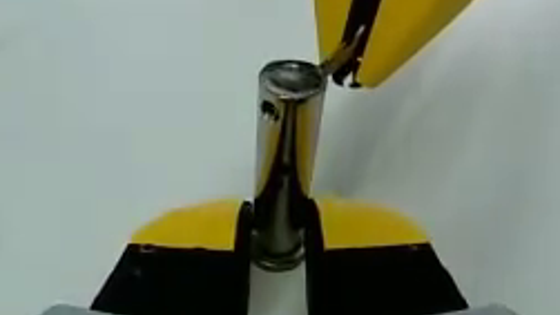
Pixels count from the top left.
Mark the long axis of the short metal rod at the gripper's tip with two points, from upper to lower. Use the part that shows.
(295, 60) and (274, 270)

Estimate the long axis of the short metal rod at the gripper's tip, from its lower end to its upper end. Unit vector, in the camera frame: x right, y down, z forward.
[0.06, -0.72, -0.70]

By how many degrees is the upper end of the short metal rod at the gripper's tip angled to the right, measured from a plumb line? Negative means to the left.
-1

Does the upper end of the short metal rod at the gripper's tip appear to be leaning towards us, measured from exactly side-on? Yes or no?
Yes.

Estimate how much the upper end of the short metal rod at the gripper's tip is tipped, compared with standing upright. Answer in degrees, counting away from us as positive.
2

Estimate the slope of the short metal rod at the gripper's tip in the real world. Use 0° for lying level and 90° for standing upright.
87 degrees.

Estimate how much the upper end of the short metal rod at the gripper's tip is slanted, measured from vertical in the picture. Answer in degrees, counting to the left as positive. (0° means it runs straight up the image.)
-6

